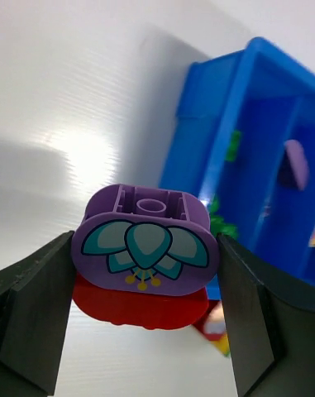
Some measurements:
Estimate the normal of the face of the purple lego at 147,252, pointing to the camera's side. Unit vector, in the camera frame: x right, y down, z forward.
x=-0.02, y=0.37, z=-0.93

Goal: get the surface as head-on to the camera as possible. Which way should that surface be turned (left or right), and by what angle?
Turn it 3° right

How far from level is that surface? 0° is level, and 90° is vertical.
31°

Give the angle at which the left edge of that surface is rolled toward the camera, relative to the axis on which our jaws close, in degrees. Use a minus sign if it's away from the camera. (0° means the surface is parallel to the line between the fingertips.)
-1

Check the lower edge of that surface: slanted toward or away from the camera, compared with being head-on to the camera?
Away

